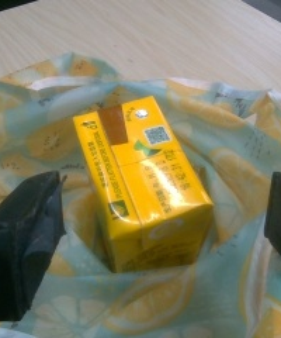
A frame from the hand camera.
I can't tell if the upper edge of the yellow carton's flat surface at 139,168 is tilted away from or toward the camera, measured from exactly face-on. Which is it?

away

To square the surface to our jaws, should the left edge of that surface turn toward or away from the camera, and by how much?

turn it 3° toward the camera

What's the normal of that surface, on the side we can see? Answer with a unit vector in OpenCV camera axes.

[-0.02, -0.58, -0.82]

